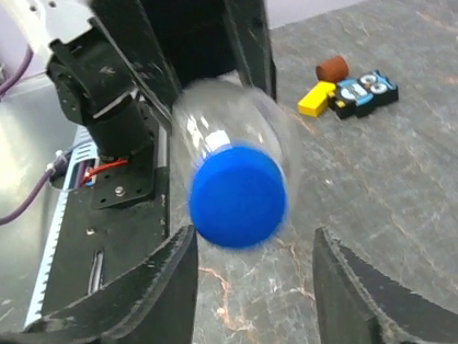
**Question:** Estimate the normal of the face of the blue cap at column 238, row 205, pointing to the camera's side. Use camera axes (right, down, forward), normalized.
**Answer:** [0.02, 0.16, -0.99]

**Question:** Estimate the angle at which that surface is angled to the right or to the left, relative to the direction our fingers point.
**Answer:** To the right by 7°.

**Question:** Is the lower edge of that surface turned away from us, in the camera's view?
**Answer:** Yes.

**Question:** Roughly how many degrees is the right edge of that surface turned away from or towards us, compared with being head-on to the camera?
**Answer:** Away from us by 2°.

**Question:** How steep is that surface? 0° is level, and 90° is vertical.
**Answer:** 60°.

